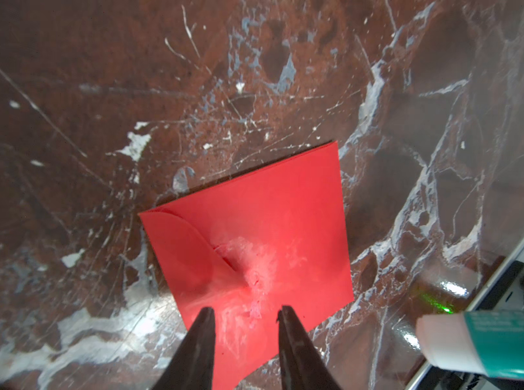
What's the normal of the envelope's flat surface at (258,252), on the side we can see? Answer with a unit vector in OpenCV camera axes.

[0.47, 0.17, -0.87]

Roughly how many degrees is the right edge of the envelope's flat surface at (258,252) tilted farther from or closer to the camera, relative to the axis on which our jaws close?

24 degrees farther

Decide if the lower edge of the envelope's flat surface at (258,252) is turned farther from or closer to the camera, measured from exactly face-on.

farther

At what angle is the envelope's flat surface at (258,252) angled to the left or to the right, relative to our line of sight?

29 degrees right

